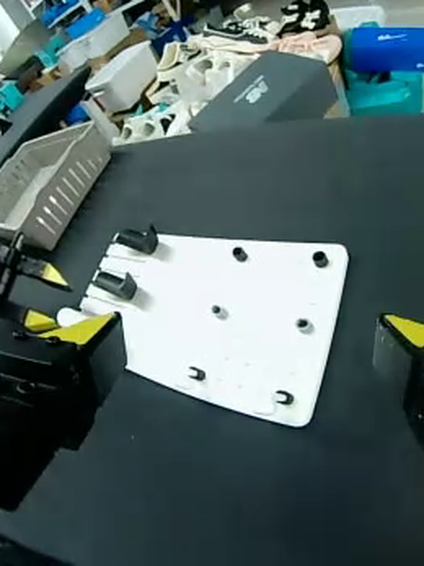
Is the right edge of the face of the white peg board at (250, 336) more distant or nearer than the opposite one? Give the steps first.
Normal (right, down, forward): (-0.48, -0.43, -0.77)
Result: nearer
